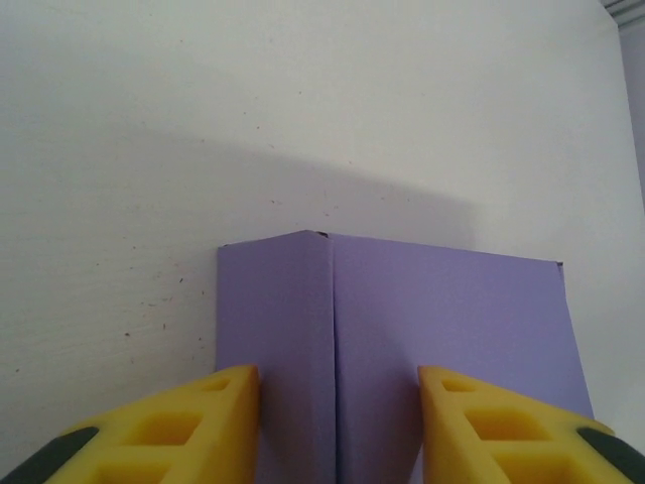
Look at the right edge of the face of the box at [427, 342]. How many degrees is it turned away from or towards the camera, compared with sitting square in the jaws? Away from the camera by 40 degrees
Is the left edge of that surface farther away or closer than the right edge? Closer
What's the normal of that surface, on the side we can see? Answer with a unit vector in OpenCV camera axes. [0.63, -0.24, -0.74]
